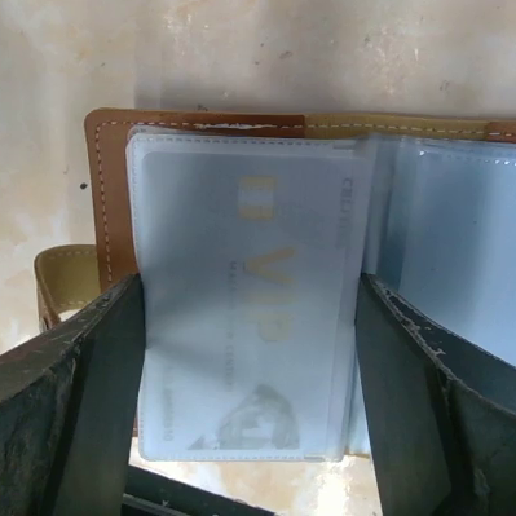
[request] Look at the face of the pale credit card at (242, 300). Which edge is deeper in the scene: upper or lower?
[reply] Lower
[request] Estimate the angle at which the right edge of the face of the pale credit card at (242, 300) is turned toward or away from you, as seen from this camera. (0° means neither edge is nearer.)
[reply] 2 degrees toward
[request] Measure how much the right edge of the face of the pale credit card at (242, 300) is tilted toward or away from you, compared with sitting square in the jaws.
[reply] 0 degrees
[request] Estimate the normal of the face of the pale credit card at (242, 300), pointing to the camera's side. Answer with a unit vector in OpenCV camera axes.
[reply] (-0.01, 0.42, -0.91)
